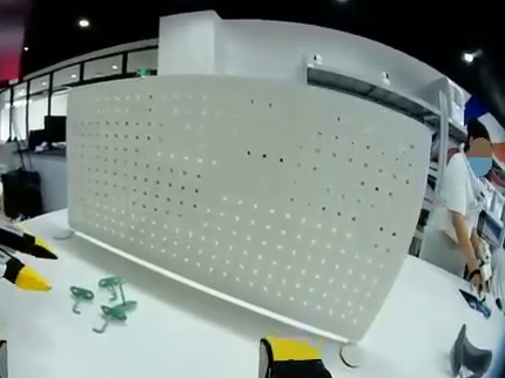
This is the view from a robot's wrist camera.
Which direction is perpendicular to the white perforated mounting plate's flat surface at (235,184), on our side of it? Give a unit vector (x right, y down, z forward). (-0.20, 0.15, -0.97)
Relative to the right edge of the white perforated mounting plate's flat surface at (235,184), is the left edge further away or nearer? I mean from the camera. Further away.
